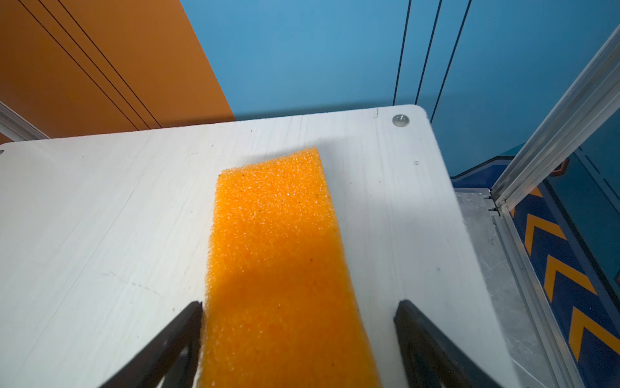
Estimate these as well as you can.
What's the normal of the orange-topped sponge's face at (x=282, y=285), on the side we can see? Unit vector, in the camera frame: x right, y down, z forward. x=-0.06, y=-0.62, z=-0.78
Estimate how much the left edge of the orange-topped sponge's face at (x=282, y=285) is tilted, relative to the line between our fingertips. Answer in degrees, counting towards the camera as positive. -5
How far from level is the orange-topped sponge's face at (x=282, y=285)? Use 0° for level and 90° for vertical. 6°.
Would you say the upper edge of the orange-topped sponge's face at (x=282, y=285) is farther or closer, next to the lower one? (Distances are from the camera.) Farther.
